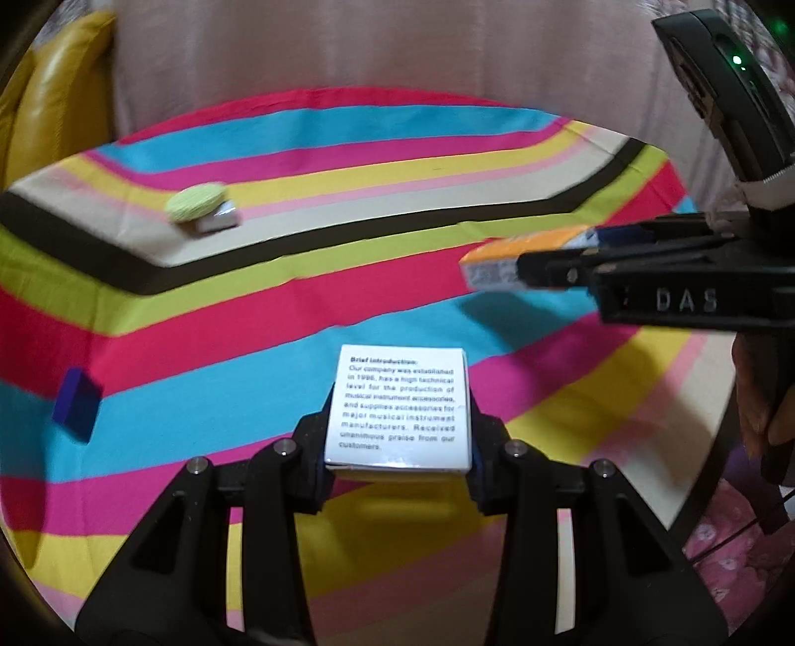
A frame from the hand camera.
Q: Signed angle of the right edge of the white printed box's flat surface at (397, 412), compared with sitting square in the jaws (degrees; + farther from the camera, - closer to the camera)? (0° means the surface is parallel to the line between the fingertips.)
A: 0
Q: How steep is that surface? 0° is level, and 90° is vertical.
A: 9°
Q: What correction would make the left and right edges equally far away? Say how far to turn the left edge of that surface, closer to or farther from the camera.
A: turn it farther from the camera by 1°
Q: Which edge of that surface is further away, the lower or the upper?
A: upper
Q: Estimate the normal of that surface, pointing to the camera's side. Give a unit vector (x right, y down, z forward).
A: (0.01, -0.61, -0.79)
